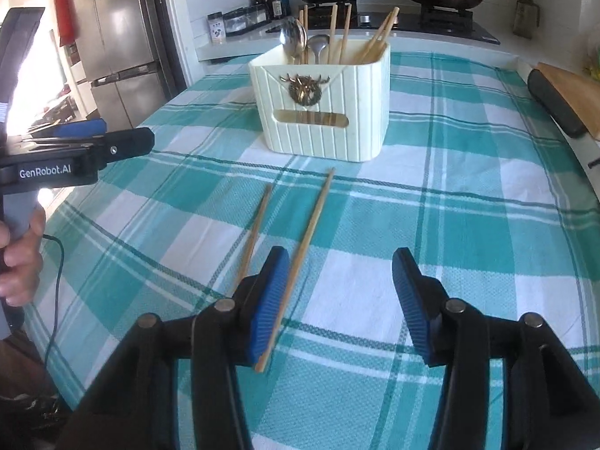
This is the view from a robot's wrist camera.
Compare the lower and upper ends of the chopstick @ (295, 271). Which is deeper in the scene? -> the upper end
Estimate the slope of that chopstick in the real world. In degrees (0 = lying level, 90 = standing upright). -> 1 deg
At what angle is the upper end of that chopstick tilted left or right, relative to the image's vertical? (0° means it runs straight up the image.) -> right by 19 deg
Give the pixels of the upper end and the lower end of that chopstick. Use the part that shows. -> (332, 167) and (260, 373)
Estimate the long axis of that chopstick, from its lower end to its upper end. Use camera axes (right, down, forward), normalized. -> (0.30, -0.78, 0.55)
